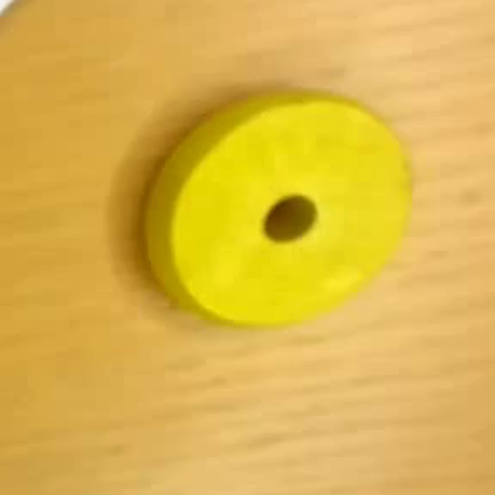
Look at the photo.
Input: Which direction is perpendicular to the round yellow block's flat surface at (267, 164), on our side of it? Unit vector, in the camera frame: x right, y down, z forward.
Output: x=0.44, y=0.21, z=-0.87
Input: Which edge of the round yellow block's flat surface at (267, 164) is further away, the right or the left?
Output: the right edge
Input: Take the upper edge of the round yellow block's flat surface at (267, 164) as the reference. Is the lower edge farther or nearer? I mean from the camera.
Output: farther
